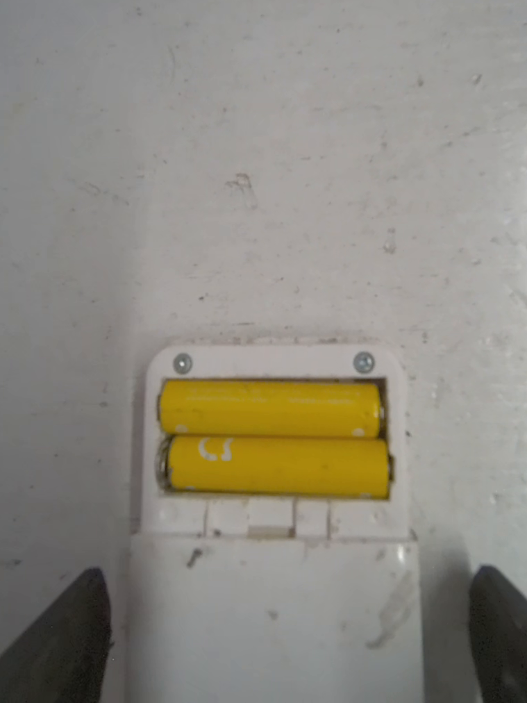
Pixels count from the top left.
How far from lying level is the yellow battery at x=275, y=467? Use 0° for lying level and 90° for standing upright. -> 1°.
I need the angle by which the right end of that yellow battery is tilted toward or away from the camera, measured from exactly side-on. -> Toward by 5°.
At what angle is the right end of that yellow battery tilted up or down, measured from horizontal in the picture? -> Down by 2°.
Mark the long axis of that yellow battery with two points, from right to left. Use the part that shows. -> x=389, y=471 and x=163, y=463
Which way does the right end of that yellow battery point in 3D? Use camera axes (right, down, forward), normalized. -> x=0.99, y=0.01, z=-0.12
